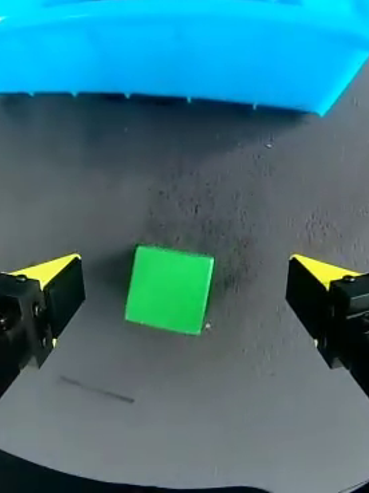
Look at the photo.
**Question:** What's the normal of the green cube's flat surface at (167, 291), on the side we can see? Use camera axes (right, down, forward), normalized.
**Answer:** [-0.03, -0.01, -1.00]

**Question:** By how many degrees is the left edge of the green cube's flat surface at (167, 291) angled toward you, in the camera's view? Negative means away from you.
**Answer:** -5

